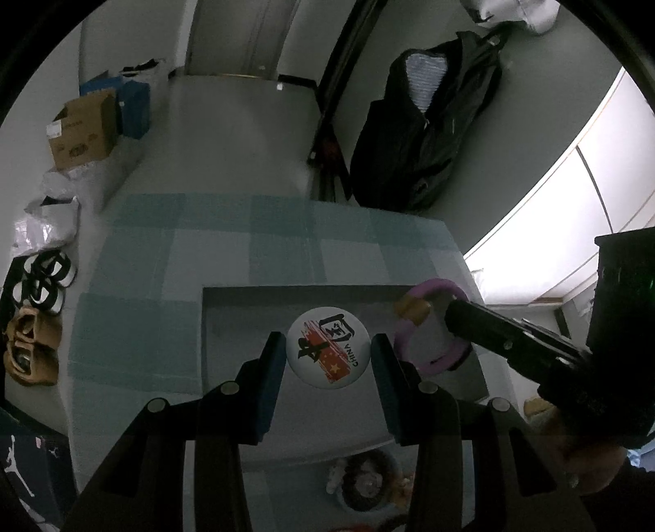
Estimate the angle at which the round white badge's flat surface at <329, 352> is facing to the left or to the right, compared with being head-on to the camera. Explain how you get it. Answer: Normal (right, down, forward): [-0.13, -0.47, -0.87]
Result: left by 7°
